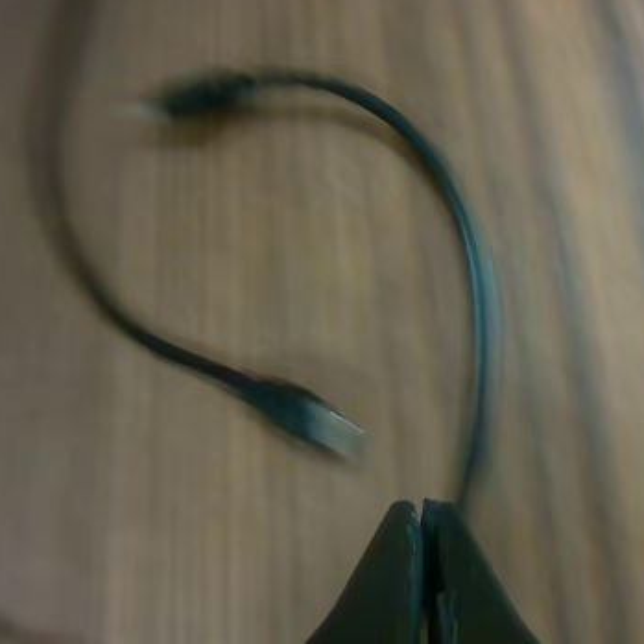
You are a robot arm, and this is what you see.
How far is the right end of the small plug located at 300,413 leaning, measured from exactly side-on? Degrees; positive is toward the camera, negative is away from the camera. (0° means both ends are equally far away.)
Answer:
33
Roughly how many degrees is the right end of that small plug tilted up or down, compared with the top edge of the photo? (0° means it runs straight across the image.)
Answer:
28° down
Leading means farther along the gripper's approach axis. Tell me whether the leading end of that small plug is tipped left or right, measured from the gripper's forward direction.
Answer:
left
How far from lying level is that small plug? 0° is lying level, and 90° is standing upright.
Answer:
0°
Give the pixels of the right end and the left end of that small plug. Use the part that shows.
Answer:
361,445 and 237,379
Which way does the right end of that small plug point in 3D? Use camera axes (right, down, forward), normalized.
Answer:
[0.75, 0.33, -0.57]
